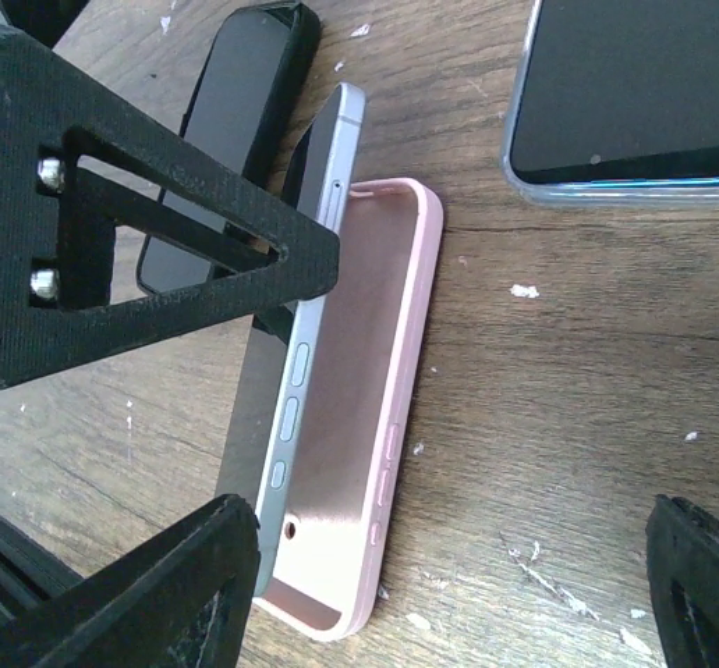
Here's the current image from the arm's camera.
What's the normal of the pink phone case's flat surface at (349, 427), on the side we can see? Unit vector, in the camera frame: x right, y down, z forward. (-0.70, -0.18, -0.69)
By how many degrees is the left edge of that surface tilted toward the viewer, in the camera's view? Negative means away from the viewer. -45
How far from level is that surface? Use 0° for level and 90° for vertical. 2°
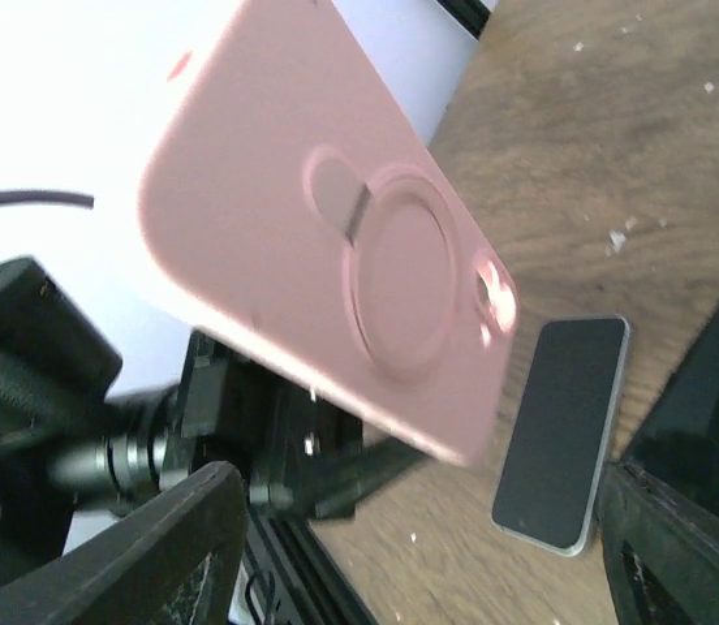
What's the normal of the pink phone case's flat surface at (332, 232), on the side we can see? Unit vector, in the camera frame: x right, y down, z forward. (0.77, -0.04, -0.63)
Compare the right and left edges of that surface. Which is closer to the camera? The left edge
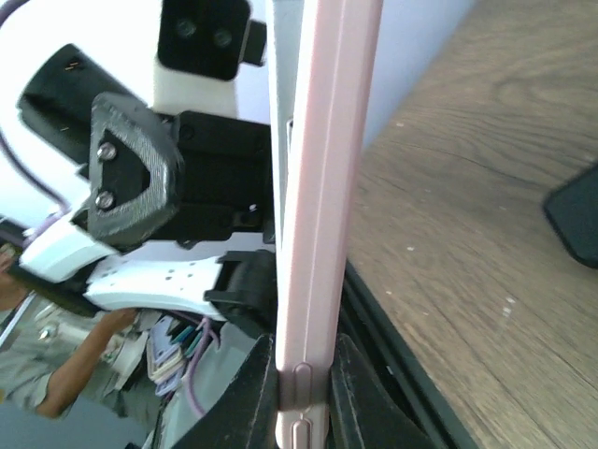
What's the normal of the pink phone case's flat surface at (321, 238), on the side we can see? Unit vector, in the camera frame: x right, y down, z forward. (0.06, 0.26, -0.96)
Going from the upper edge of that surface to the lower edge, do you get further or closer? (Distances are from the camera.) Further
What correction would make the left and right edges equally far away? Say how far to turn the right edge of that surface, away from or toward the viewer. Turn it toward the viewer by 7°
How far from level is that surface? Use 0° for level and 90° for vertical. 81°
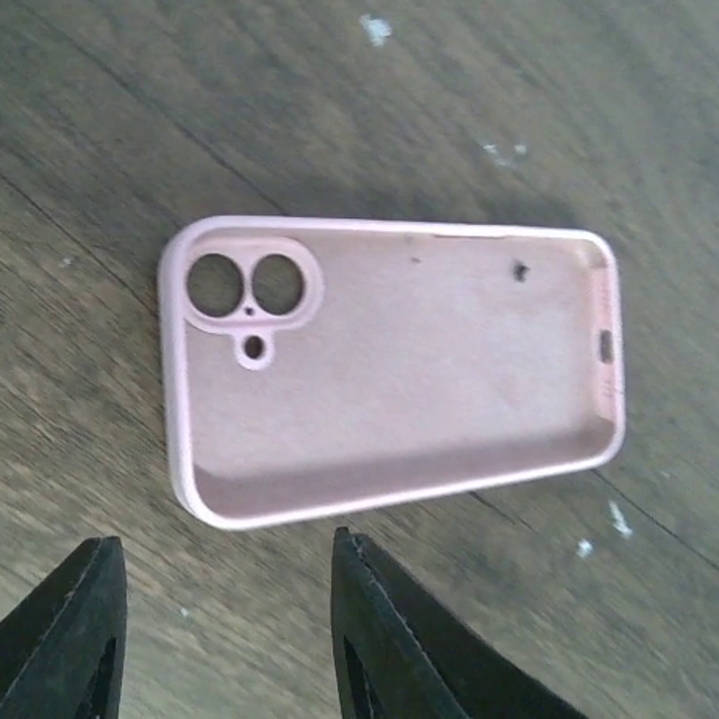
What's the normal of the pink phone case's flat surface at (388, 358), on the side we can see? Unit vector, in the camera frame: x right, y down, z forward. (0.55, -0.03, -0.83)
